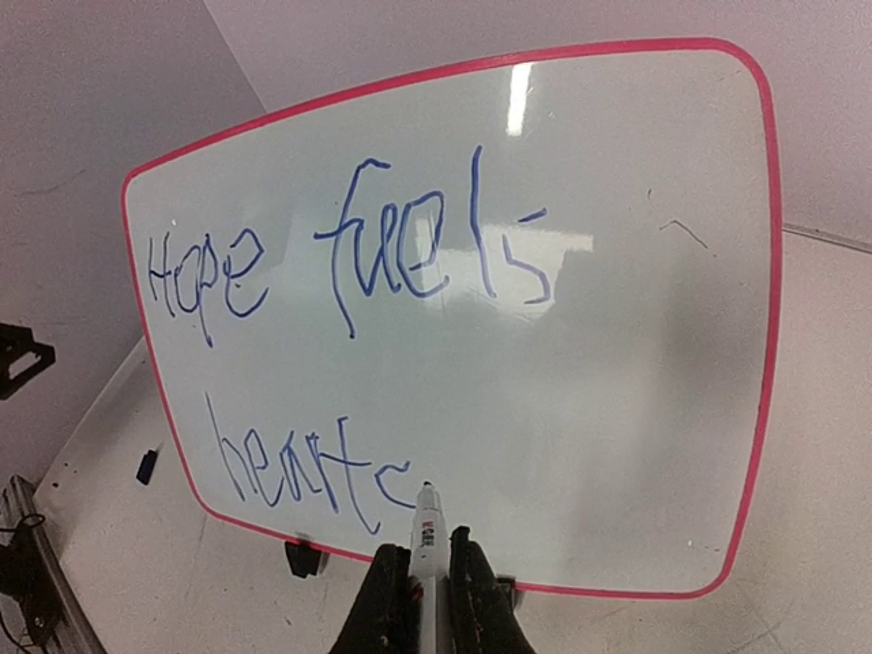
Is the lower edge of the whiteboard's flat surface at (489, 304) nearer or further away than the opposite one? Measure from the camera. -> further away
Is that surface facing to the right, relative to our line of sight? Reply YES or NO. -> NO
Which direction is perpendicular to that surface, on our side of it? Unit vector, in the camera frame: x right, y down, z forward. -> x=-0.34, y=0.27, z=-0.90
